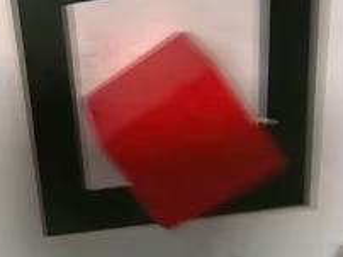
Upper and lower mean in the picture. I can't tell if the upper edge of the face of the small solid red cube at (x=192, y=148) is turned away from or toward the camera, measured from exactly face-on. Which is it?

toward

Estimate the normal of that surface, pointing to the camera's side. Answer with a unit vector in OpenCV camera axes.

[0.20, 0.37, -0.91]

